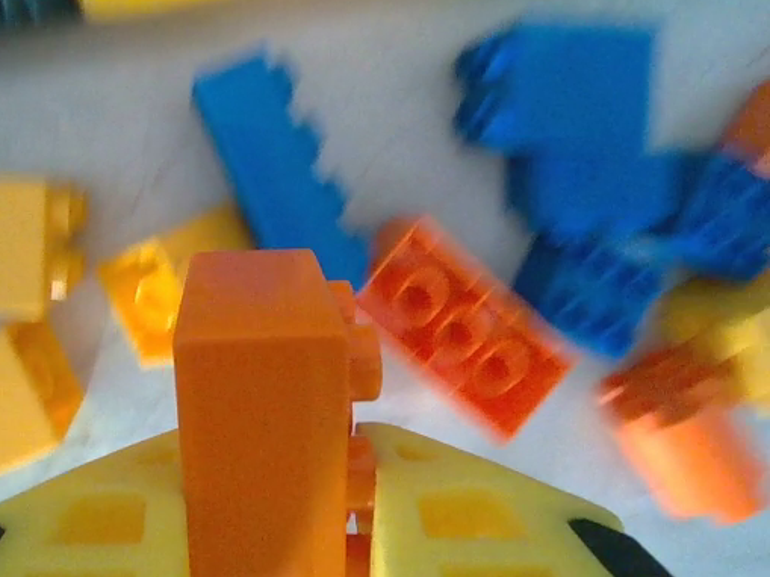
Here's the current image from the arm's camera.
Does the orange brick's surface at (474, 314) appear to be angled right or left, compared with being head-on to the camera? right
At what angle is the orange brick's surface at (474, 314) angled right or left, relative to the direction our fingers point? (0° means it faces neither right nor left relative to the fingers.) 9 degrees right
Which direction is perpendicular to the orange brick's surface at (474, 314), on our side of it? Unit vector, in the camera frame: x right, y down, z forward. [0.32, 0.13, -0.94]
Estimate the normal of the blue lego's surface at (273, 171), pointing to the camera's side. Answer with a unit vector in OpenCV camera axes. [0.29, 0.19, -0.94]
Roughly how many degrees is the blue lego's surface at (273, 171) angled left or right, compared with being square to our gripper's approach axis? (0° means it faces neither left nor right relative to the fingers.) 7 degrees right
